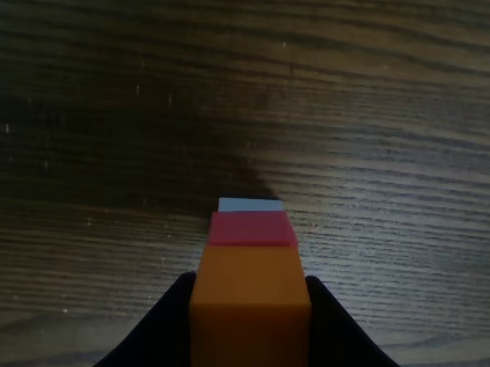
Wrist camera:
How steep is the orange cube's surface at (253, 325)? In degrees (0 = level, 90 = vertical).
6 degrees
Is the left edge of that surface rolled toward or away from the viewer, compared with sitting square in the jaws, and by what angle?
Toward by 2 degrees
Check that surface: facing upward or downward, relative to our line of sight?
Down
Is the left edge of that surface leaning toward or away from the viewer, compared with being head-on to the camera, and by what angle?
Away by 1 degree
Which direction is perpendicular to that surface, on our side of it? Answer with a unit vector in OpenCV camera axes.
(-0.03, 0.16, -0.99)
